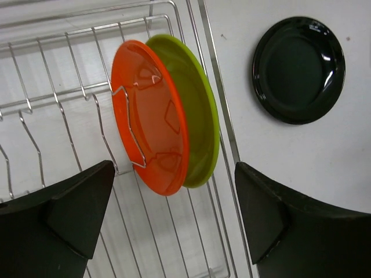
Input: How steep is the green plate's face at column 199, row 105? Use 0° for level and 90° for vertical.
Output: 69°
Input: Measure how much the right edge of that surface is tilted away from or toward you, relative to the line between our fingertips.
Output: toward me by 55°
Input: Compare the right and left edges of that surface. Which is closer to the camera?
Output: the right edge
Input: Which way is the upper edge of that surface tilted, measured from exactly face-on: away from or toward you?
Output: toward me
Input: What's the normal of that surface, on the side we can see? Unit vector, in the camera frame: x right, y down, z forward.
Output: [-0.82, 0.24, -0.53]
